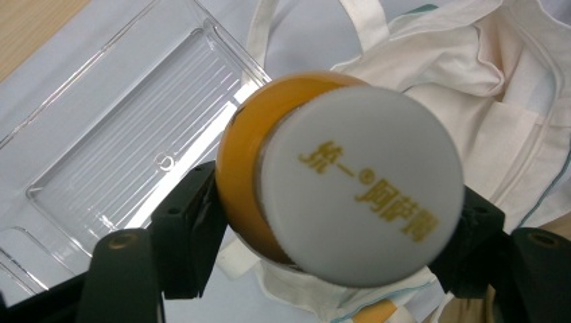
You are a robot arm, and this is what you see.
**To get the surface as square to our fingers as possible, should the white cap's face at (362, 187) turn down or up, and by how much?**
Turn it 19 deg down

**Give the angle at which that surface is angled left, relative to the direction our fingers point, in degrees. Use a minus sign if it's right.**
-2

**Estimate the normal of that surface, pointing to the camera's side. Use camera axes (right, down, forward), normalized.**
(0.04, -0.02, -1.00)

